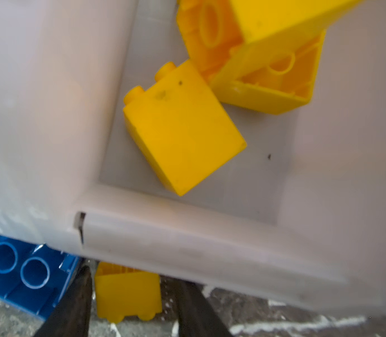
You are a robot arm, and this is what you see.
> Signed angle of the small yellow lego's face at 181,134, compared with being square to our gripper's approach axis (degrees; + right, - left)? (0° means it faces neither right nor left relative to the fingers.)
0
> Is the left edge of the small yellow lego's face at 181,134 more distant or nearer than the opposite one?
nearer
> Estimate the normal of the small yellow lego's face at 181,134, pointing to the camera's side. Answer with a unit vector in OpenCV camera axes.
[0.31, -0.01, -0.95]
